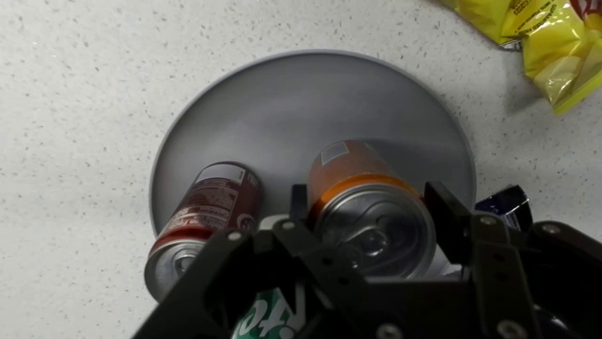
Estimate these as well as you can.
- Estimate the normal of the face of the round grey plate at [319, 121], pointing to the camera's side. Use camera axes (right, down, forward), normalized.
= (0.04, 0.42, -0.91)
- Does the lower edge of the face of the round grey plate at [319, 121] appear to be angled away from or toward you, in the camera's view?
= away
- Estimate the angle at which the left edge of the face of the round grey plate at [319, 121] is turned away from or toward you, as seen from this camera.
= toward by 5°
